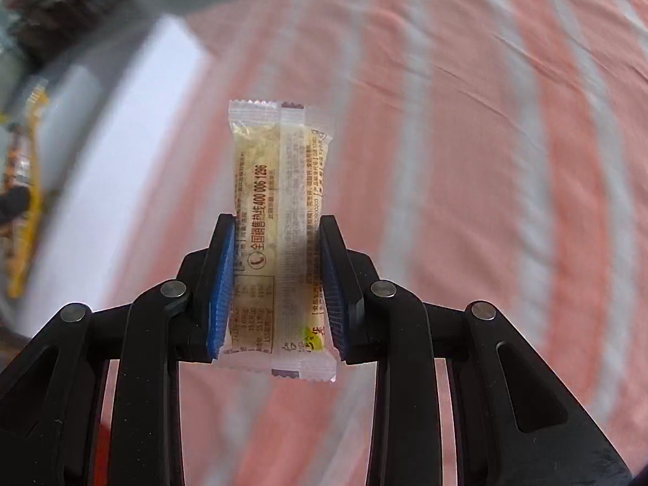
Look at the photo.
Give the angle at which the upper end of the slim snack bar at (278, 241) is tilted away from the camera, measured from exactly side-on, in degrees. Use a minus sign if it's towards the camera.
8
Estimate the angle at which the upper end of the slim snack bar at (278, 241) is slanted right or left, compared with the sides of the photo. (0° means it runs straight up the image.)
3° right
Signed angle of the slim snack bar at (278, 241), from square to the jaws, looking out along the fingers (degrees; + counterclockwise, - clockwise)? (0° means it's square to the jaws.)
-4
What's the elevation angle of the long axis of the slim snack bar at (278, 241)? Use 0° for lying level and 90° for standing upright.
11°
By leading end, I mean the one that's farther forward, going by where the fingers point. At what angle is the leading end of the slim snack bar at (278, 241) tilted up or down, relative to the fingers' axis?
51° up
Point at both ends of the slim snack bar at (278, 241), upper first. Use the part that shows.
(285, 101) and (270, 380)
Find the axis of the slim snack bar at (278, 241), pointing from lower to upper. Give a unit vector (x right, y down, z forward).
[0.02, -0.99, 0.11]
